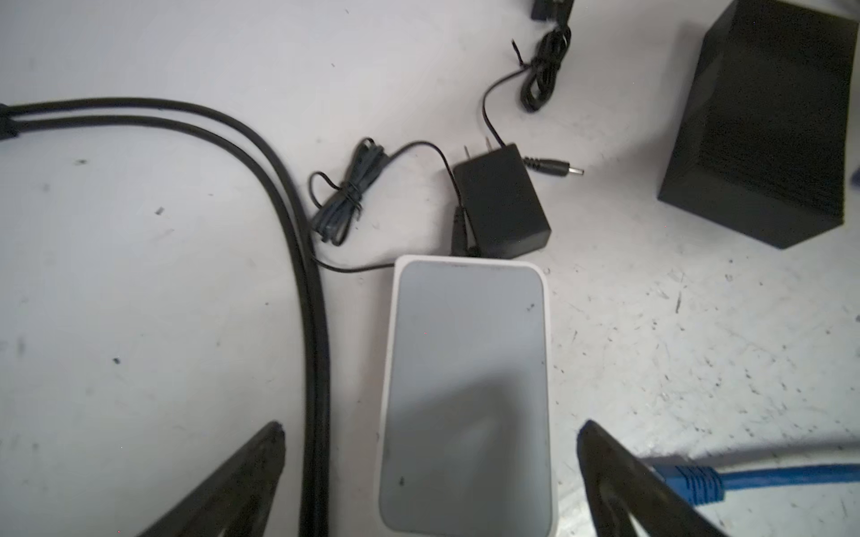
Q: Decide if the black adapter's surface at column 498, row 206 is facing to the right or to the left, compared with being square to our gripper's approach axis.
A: to the left
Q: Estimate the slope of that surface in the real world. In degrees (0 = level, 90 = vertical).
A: 9°
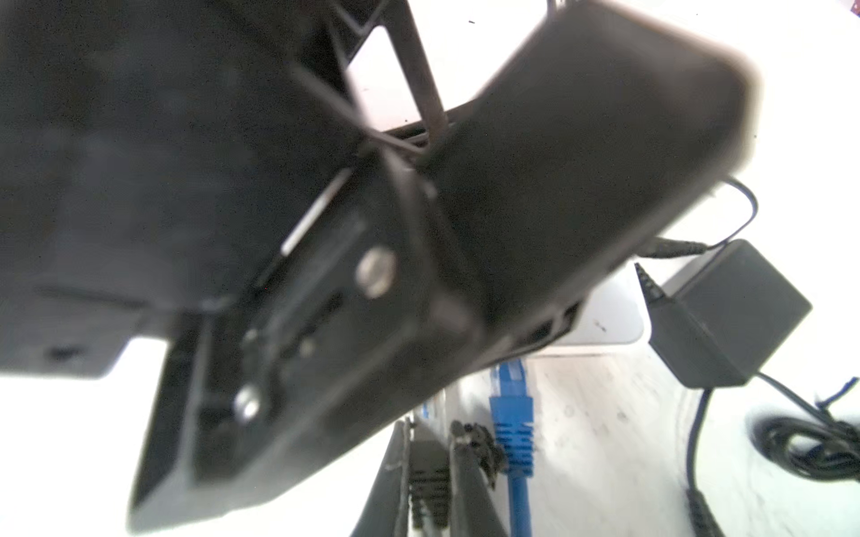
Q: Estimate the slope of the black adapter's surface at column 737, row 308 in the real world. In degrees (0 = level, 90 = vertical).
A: 2°
